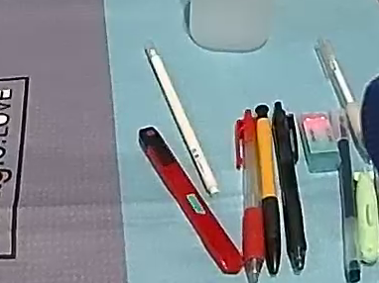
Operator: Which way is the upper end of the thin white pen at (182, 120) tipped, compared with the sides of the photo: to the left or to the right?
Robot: left
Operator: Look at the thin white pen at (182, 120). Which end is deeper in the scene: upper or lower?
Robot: the upper end
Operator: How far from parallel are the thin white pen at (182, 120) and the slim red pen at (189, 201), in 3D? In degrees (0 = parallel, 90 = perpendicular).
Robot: 10°
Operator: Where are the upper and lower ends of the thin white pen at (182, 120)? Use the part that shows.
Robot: (149, 46) and (215, 195)
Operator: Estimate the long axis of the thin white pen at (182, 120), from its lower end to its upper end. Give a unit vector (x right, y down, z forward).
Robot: x=-0.32, y=-0.72, z=0.61
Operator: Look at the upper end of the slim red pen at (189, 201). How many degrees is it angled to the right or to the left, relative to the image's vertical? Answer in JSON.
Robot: {"direction": "left", "degrees": 34}
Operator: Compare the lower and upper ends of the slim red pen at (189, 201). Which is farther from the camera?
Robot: the upper end
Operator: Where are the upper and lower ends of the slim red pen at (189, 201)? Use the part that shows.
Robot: (141, 128) and (239, 273)
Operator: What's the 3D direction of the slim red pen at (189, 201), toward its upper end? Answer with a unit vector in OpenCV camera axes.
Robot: x=-0.48, y=-0.68, z=0.56
